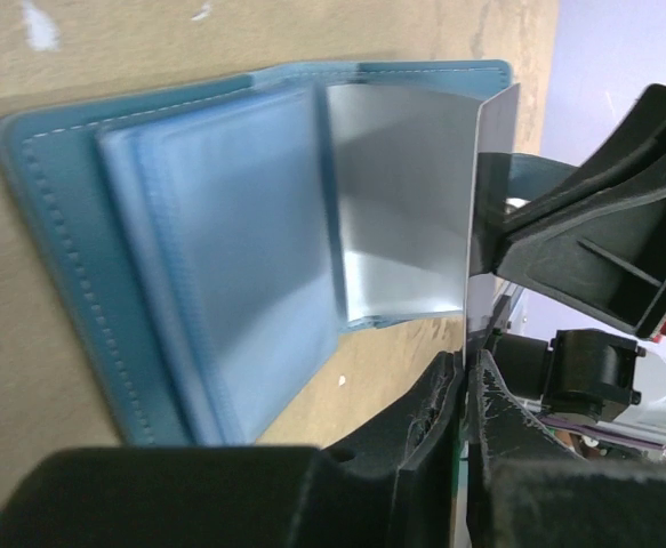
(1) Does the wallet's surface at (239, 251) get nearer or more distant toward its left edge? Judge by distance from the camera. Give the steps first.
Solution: Normal (right, down, forward): x=0.85, y=0.19, z=-0.49
Result: Nearer
